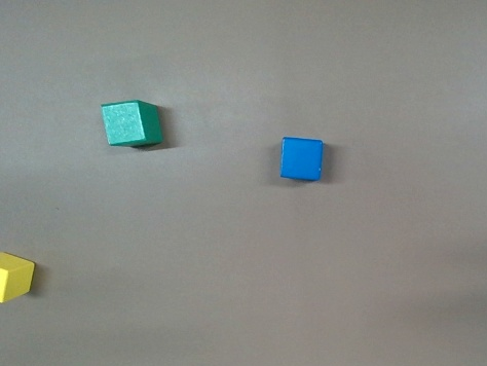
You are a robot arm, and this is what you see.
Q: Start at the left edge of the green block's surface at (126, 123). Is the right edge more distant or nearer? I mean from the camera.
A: nearer
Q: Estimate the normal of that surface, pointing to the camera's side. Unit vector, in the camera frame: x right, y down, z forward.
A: [-0.23, 0.00, -0.97]
